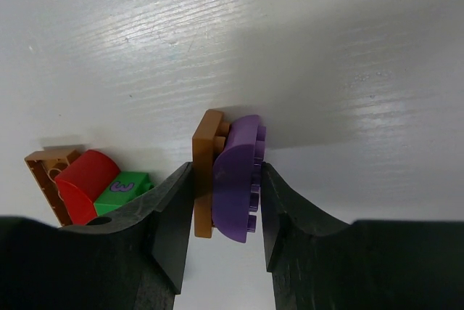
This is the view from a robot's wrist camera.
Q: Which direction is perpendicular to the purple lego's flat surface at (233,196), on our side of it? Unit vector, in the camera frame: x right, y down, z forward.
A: [-0.17, 0.54, -0.83]
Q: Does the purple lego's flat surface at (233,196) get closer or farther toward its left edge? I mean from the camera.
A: farther
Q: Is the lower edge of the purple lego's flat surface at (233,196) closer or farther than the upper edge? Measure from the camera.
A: farther
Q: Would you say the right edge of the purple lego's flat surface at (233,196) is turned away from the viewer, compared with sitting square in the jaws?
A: no
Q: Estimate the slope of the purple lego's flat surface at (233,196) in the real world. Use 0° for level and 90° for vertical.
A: 2°
